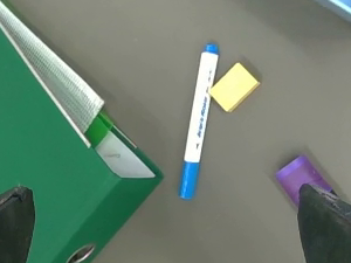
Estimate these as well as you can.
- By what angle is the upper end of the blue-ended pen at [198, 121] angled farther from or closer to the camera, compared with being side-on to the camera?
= 1 degree closer
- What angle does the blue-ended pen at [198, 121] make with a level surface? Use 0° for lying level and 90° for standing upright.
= 1 degree
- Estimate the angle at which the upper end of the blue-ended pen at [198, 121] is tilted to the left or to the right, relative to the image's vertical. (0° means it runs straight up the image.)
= 10 degrees right
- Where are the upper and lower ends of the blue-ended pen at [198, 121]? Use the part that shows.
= [211, 43] and [184, 199]
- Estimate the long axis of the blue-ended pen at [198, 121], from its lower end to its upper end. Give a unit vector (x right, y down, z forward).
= [0.17, -0.98, -0.05]
